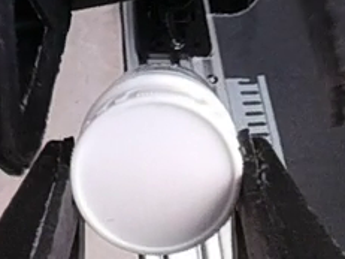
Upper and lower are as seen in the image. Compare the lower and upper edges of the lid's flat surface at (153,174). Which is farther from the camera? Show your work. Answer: Normal (right, down, forward): x=0.04, y=0.22, z=-0.97
Result: lower
